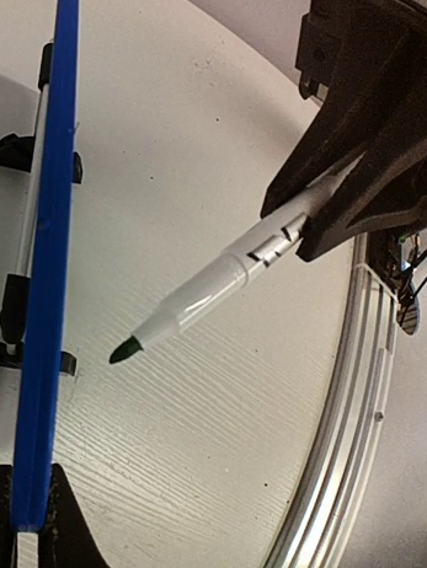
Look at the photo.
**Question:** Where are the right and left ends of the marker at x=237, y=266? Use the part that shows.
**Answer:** x=358, y=158 and x=110, y=363

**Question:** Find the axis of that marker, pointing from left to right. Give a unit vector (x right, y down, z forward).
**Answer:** (0.70, -0.54, 0.48)

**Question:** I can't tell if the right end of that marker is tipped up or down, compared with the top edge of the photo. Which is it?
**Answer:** up

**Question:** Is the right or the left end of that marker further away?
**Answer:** right

